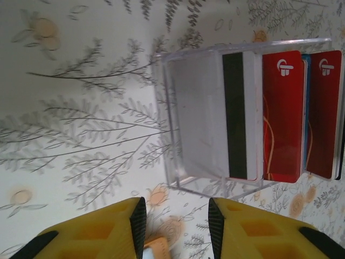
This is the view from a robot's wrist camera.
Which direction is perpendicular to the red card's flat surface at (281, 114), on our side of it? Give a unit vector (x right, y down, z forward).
(-0.53, 0.28, -0.80)

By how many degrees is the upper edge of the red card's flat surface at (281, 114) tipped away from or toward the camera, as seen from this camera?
13 degrees toward

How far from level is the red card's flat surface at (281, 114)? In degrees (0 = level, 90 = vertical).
65 degrees

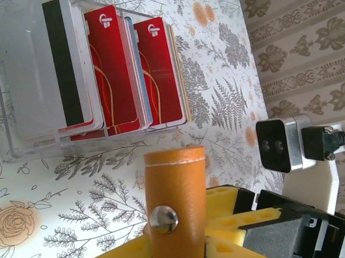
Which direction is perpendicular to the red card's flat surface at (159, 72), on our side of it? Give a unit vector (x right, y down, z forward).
(-0.10, -0.07, -0.99)

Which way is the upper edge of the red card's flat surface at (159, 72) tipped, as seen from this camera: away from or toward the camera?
Away

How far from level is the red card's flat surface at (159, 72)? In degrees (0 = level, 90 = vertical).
56 degrees

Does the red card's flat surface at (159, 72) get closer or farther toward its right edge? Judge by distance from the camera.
Closer

